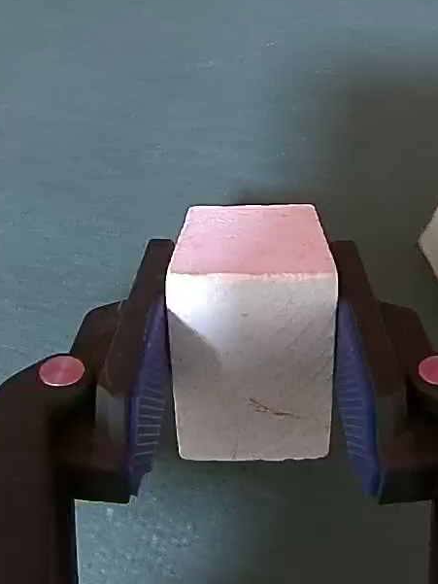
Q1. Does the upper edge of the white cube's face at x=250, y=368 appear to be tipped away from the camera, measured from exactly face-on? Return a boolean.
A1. False

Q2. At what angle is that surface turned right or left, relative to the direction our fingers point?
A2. Left by 2°

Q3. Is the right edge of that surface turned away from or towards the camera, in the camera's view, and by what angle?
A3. Towards by 2°

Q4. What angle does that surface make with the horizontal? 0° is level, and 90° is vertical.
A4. 52°

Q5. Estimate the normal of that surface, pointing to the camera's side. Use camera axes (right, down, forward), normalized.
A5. x=-0.07, y=0.47, z=-0.88

